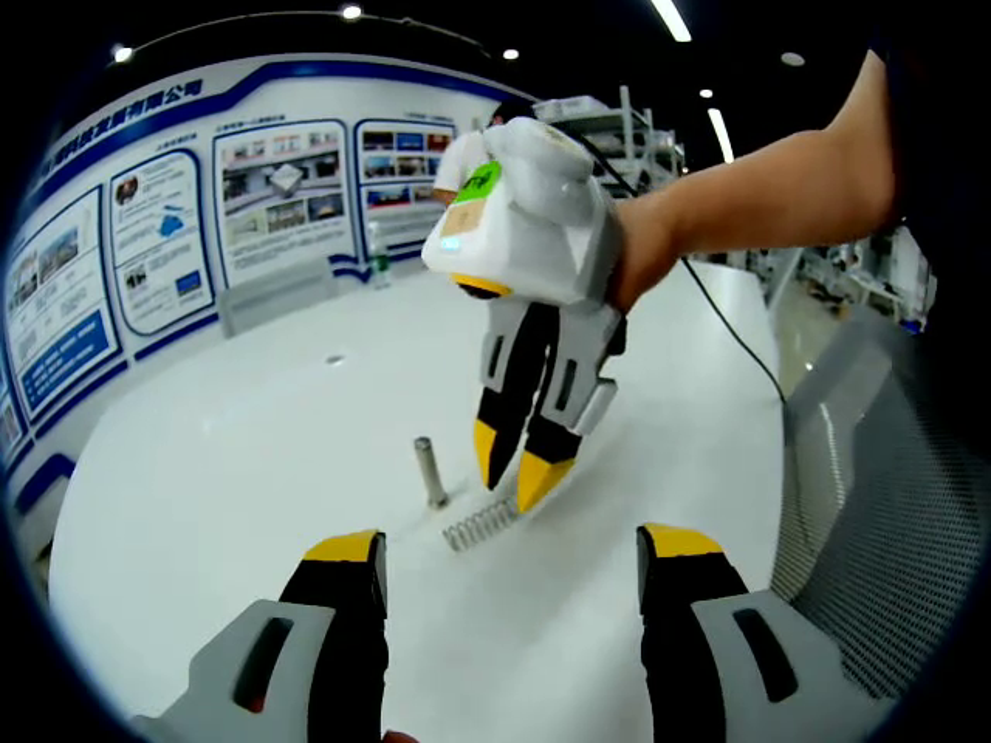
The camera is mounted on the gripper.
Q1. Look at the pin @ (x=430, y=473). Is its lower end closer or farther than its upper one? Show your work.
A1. Ends: lower (x=440, y=508); upper (x=420, y=436)
Axis, upper to lower (right, down, forward): (0.07, 0.89, 0.45)
Result: farther

